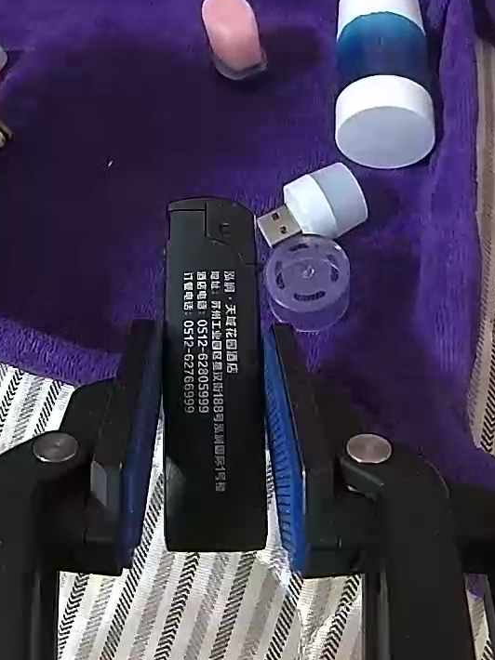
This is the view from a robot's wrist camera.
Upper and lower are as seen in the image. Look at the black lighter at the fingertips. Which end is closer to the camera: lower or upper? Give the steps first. Ends: lower (214, 551); upper (212, 198)
Axis, upper to lower (right, down, forward): [0.03, 0.97, -0.25]
Result: The lower end.
